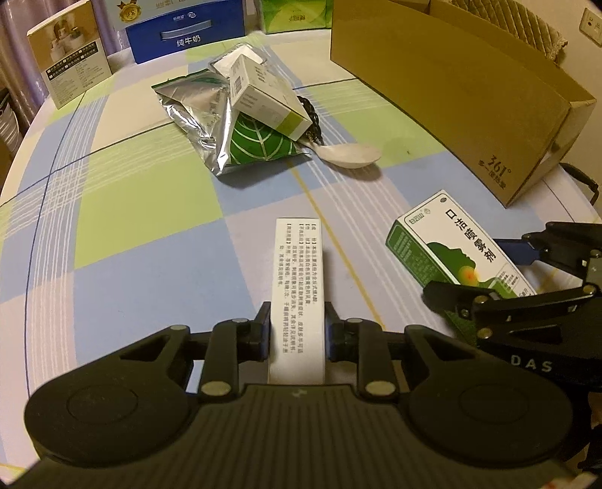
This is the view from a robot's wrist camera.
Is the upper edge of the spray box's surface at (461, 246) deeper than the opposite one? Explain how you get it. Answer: Normal (right, down, forward): (-0.01, -0.52, -0.86)
Result: Yes
